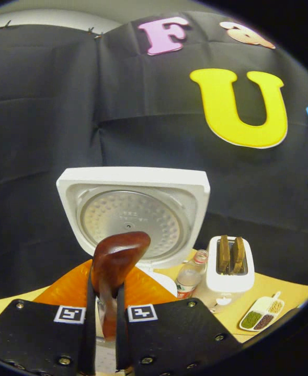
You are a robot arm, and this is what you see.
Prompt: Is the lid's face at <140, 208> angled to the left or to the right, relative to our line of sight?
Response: To the left

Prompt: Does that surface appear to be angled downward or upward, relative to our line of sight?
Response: Downward

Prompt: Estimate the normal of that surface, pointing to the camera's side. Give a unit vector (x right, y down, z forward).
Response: x=-0.17, y=0.47, z=-0.87

